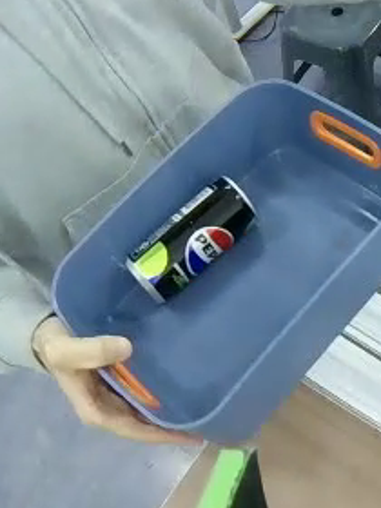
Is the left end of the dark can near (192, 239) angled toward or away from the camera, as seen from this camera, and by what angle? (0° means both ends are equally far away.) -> toward the camera by 9°
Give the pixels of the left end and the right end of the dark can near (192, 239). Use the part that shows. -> (141, 285) and (243, 193)
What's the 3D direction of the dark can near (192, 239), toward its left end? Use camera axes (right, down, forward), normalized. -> x=-0.74, y=0.66, z=-0.14
